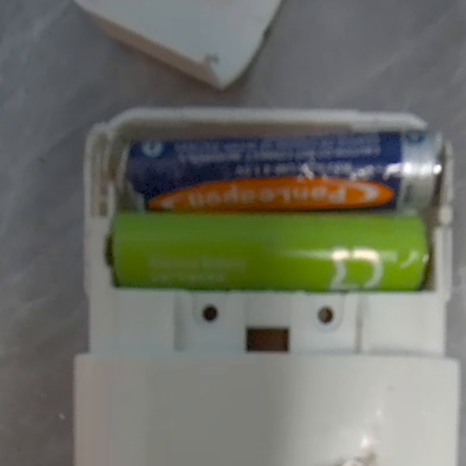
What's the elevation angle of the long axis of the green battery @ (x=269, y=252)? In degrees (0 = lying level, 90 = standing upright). 16°
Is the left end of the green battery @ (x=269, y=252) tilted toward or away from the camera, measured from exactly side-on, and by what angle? Away by 3°
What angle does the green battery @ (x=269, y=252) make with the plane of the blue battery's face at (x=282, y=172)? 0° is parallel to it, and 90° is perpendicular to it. 1°
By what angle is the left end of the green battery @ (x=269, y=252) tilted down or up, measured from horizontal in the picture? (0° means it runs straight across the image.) Up by 1°
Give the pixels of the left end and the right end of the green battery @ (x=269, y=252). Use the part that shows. (x=110, y=250) and (x=428, y=255)
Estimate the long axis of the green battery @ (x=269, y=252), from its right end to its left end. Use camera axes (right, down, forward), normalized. (-0.99, 0.00, 0.11)
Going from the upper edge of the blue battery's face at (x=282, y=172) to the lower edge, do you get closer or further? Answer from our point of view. Closer
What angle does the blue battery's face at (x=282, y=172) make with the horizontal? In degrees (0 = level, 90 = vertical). 18°
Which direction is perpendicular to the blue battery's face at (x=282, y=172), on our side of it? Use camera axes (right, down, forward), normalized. (-0.09, -0.42, -0.90)
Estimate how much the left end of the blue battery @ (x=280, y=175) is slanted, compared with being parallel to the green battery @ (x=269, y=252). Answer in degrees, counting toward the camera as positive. 1
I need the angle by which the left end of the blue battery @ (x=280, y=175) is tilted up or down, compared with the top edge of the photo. 0°
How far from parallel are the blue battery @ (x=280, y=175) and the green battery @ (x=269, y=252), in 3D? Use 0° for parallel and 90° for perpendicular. 1°
